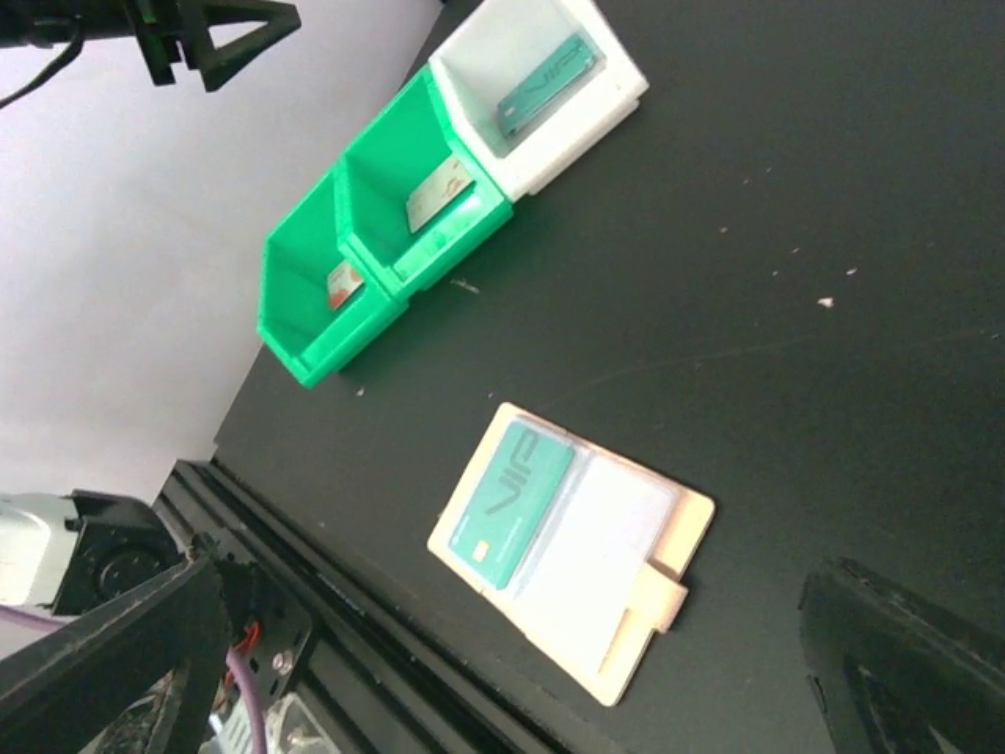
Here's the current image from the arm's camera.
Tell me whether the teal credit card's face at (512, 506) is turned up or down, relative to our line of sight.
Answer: up
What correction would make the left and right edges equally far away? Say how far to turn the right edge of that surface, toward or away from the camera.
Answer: turn it 41 degrees away from the camera
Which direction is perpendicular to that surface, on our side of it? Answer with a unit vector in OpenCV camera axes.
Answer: (-0.65, -0.40, -0.65)
